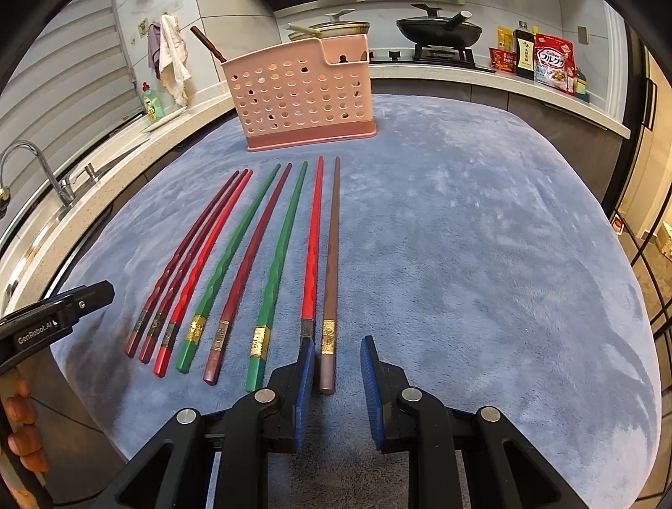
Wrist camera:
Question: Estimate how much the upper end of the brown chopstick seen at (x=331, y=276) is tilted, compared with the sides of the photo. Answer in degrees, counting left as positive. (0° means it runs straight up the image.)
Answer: -3

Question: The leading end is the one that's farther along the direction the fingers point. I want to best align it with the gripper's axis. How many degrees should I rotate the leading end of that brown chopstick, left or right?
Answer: turn it left by 2°

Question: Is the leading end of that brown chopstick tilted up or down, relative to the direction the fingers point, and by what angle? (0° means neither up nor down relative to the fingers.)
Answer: up by 37°

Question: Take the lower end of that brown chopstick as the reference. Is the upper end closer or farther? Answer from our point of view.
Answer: farther

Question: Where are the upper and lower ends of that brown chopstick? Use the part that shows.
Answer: (x=338, y=157) and (x=326, y=395)

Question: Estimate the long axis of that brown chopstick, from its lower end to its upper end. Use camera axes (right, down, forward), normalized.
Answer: (0.03, -0.71, 0.70)

